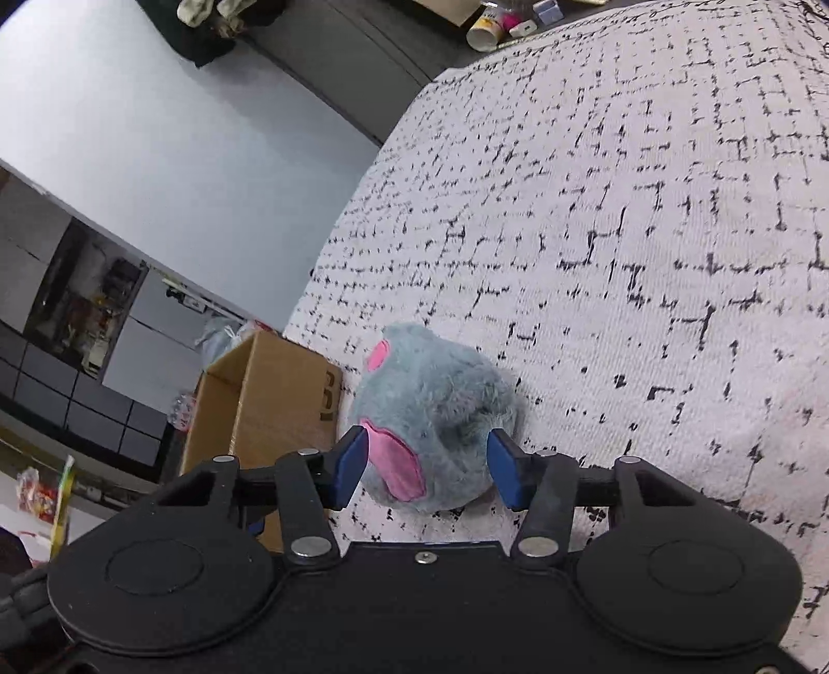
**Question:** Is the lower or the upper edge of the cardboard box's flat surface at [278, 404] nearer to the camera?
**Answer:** The lower edge.

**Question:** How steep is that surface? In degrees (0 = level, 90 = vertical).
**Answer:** 89 degrees.

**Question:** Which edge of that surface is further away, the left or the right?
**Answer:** The right edge.

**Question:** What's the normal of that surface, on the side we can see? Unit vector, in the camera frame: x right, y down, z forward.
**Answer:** [0.70, -0.35, -0.63]

